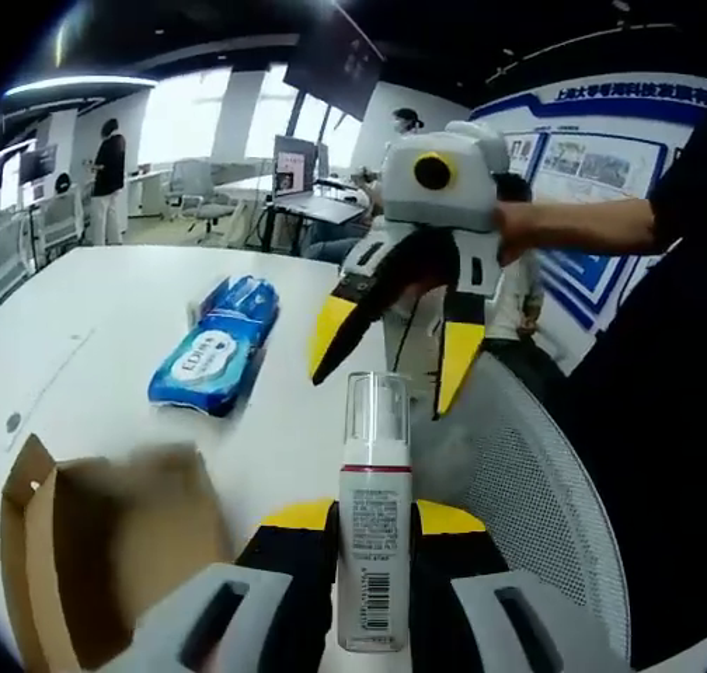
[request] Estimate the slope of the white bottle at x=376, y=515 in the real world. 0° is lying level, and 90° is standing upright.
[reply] 21 degrees
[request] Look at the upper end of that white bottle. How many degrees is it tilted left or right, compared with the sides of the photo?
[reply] right by 1 degree
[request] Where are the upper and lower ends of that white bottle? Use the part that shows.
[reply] x=377, y=373 and x=374, y=651
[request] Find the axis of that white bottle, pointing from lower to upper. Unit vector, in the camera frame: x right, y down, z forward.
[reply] [0.05, -0.82, 0.57]
